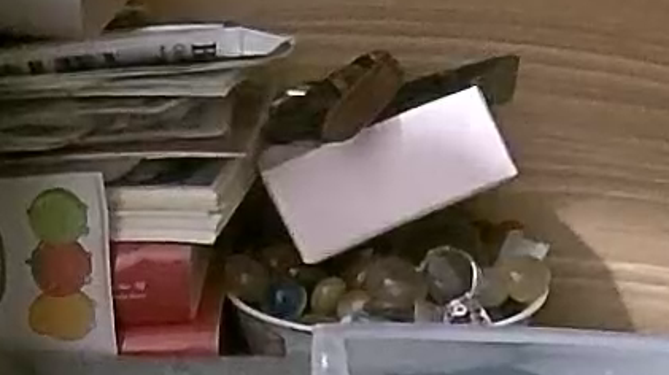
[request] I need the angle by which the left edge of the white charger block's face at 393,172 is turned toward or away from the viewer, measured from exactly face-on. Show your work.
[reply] Normal (right, down, forward): [0.07, -0.03, -1.00]
Result: Toward by 7 deg
